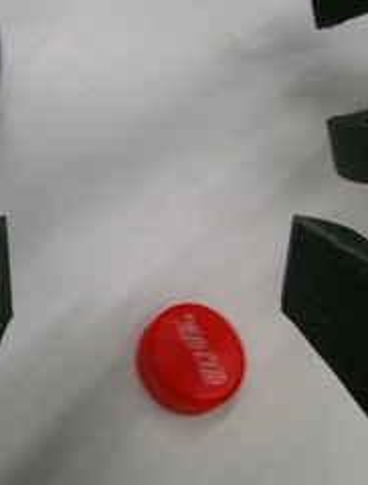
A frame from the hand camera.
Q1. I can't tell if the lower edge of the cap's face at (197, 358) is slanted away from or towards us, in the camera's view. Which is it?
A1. Towards.

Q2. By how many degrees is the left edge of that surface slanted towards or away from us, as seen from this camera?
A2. 22° towards.

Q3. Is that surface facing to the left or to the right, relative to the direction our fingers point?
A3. Right.

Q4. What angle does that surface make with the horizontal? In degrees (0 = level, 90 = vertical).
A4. 4°.

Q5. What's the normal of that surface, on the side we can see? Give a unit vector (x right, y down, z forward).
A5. (0.35, -0.41, -0.85)

